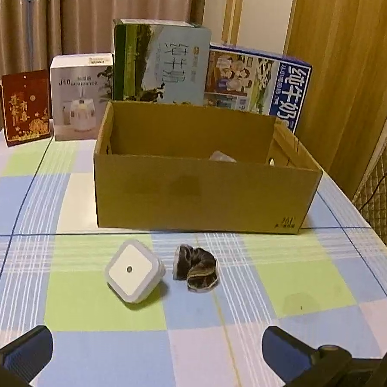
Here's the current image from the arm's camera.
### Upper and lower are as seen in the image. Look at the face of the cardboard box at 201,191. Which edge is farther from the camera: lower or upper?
lower

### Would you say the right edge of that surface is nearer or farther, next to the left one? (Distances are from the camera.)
farther

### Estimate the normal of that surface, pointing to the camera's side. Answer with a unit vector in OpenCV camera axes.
[0.12, 0.60, -0.79]

